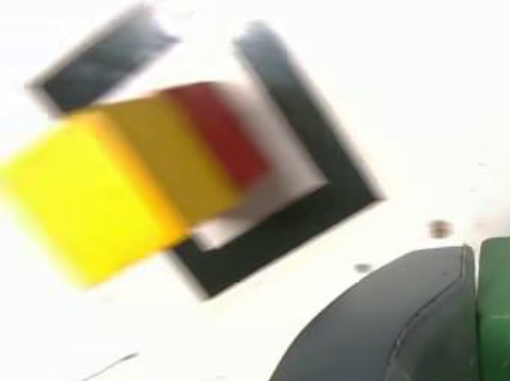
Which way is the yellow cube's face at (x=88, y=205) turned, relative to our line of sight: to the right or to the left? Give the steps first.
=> Normal (right, down, forward): [-0.36, 0.25, -0.90]
Result: left
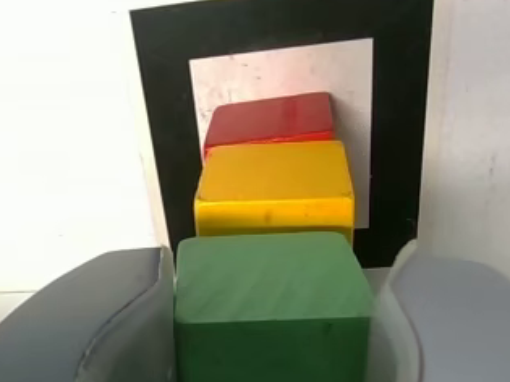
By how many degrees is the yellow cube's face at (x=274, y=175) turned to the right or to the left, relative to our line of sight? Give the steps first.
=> Normal (right, down, forward): [-0.06, -0.90, -0.44]
Result: 7 degrees left
